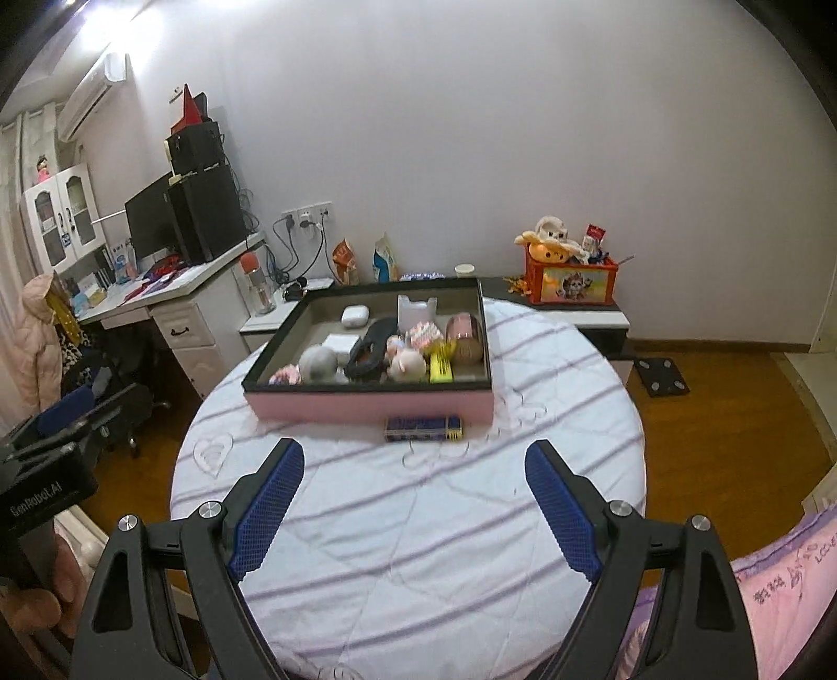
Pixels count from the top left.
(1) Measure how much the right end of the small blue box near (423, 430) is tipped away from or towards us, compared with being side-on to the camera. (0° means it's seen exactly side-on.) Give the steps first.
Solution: Ends: right (463, 428); left (384, 430)
Axis, left to right (right, down, forward): [0.99, -0.07, -0.14]
Result: towards by 8 degrees
